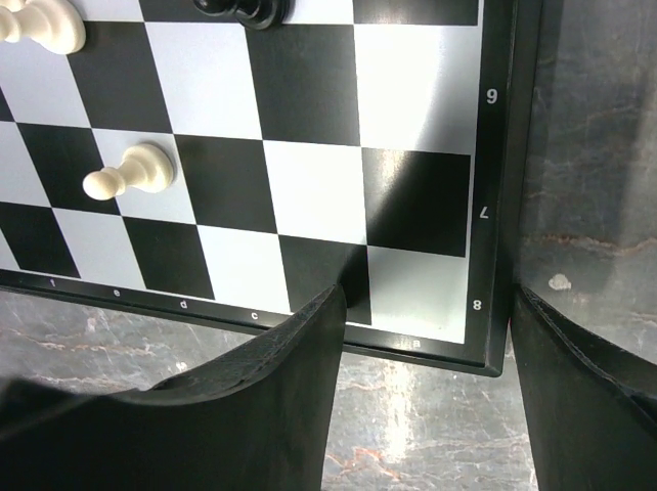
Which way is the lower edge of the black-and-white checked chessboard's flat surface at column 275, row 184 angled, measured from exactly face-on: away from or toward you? away
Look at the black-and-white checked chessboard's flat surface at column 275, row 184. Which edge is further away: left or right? left
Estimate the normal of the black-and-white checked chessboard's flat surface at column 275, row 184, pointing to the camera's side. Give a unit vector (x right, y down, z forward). (-0.40, 0.43, -0.81)
